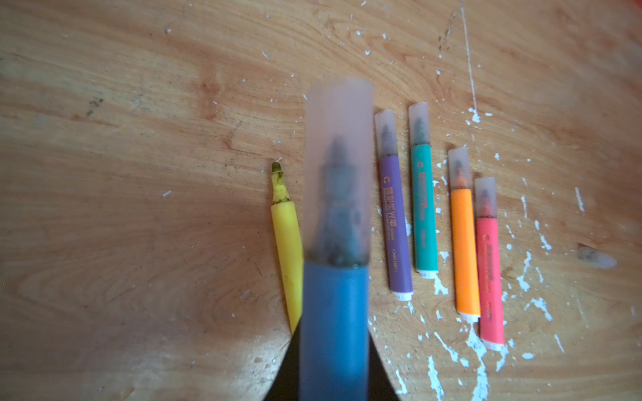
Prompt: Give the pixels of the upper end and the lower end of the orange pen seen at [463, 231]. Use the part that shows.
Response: [457, 148] and [469, 322]

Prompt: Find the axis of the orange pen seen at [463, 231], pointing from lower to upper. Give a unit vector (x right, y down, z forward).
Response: (0.05, -0.98, 0.18)

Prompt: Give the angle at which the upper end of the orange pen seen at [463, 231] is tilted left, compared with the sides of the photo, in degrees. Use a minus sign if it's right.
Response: 4

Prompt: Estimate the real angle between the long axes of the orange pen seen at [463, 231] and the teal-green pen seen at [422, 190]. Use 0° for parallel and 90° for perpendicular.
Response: 2°

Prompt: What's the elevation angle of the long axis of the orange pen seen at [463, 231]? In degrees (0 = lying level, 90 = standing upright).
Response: 1°

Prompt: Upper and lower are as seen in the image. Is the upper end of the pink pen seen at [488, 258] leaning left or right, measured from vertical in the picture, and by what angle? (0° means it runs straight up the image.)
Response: left by 4°

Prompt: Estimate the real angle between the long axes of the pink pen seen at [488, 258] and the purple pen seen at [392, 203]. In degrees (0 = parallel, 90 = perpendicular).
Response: 9°

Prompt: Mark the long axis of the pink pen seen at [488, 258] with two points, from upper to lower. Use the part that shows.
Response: [482, 177] and [495, 350]

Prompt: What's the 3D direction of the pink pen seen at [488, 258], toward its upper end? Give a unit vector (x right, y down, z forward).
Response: (0.10, -0.97, 0.21)

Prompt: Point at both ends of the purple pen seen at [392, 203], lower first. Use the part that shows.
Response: [402, 300] and [384, 110]

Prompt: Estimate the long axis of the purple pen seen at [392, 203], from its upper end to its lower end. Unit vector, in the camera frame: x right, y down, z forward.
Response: (0.05, 0.99, -0.14)

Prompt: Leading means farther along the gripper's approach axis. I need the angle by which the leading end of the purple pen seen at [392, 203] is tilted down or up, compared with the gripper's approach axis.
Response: up by 53°

